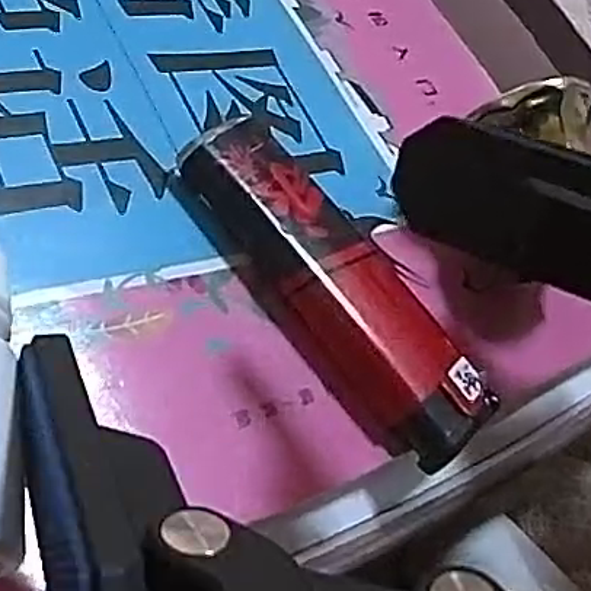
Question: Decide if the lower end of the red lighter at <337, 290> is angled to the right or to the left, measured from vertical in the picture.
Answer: to the right

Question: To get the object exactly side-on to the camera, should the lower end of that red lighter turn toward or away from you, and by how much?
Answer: turn it away from me by 4°

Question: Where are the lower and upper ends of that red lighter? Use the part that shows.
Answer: <459, 452> and <206, 131>

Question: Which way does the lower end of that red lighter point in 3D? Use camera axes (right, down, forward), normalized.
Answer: (0.63, 0.78, -0.08)

